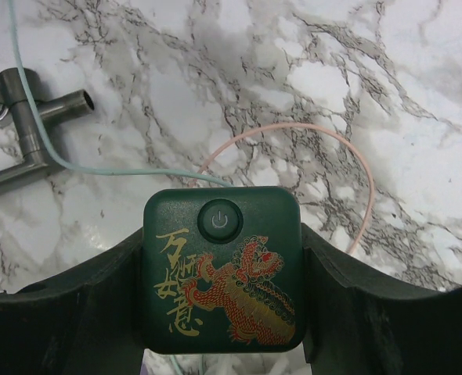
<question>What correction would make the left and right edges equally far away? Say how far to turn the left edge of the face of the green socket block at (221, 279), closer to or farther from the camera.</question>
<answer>Turn it closer to the camera by 4 deg</answer>
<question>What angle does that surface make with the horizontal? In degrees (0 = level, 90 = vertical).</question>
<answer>5 deg</answer>
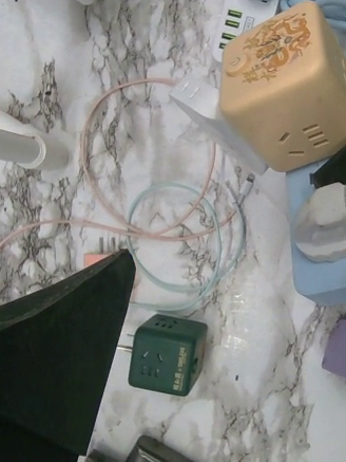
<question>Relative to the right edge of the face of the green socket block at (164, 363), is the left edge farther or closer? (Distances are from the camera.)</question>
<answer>Farther</answer>
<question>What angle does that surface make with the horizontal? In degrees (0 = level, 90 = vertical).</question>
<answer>0 deg</answer>
